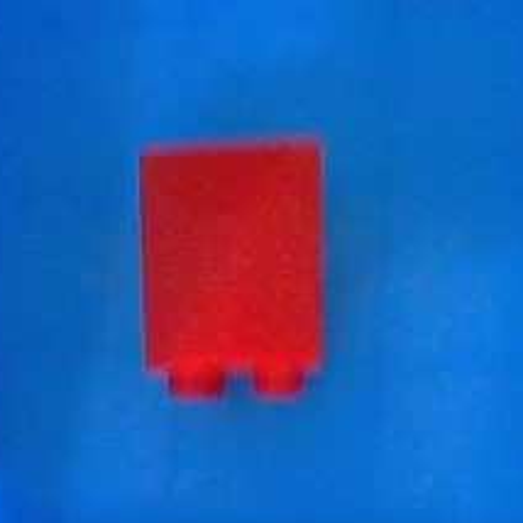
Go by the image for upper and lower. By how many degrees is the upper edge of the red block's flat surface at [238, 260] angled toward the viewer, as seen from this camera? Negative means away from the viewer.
-12
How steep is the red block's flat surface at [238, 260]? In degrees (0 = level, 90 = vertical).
4 degrees
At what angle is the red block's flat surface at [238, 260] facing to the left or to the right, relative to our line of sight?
left by 4 degrees
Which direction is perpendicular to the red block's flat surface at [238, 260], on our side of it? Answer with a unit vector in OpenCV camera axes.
x=-0.04, y=-0.20, z=-0.98
